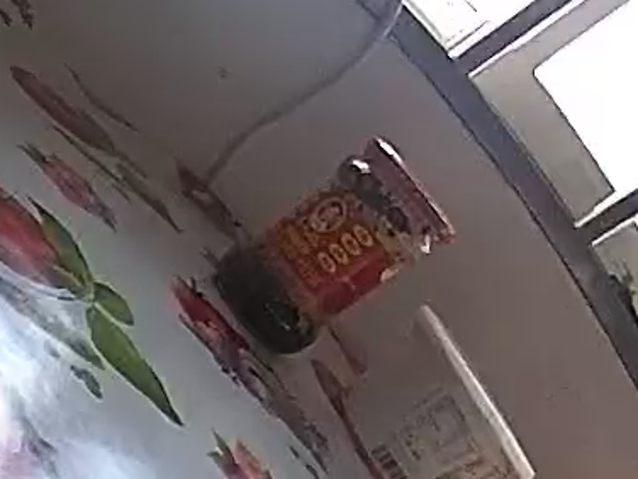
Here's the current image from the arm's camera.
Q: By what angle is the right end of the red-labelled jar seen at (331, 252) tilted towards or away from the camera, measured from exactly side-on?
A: Towards the camera by 6°.
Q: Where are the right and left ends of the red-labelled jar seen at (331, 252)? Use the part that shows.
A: (419, 176) and (241, 330)
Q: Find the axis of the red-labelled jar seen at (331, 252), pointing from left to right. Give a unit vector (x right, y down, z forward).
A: x=0.74, y=-0.66, z=-0.11
